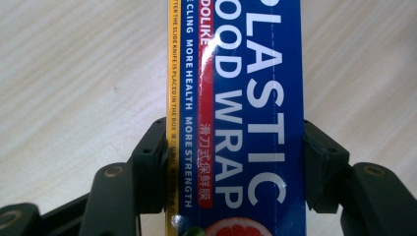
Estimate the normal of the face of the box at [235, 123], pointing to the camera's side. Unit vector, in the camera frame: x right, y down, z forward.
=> x=0.04, y=-0.11, z=-0.99
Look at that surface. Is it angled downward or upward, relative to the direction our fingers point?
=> up
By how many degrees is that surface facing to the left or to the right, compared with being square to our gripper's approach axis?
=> right by 3°
